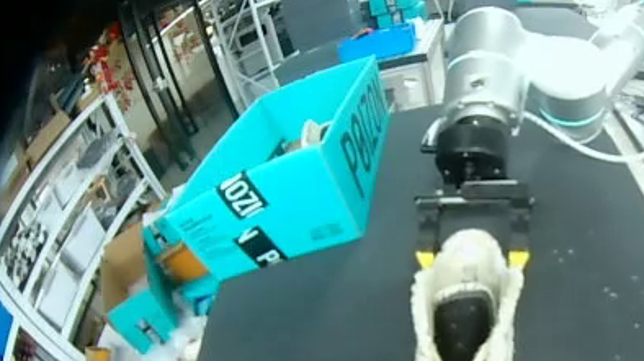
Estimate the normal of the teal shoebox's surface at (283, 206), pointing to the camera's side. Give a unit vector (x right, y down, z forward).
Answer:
x=-0.18, y=0.57, z=-0.80
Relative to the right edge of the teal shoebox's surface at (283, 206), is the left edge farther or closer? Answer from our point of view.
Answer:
farther
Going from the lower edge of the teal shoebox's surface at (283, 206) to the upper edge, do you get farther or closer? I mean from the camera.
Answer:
closer
